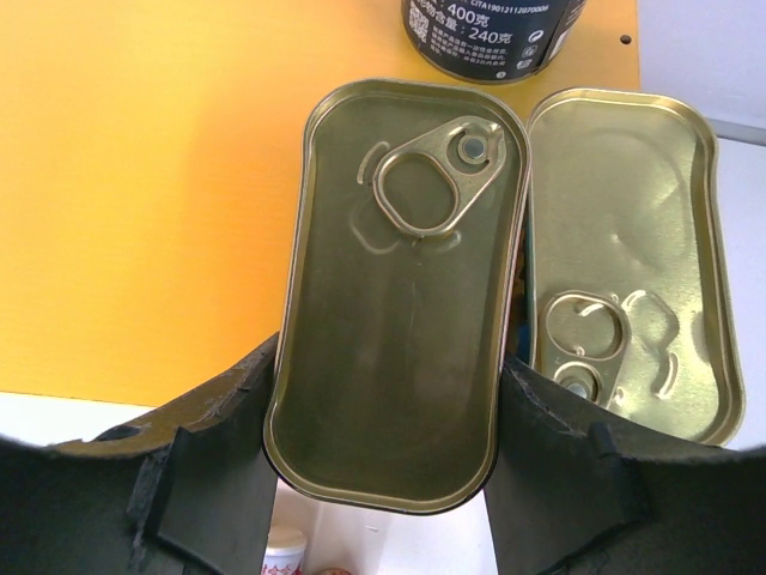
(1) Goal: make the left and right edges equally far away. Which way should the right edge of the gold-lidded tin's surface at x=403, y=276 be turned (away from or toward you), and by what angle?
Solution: turn it 1° away from me
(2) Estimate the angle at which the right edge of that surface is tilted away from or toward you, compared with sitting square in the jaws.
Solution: 4° toward me
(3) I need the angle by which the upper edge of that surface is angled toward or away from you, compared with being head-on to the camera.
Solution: 8° away from me
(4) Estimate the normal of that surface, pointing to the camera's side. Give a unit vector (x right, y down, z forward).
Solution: x=-0.06, y=-0.11, z=-0.99
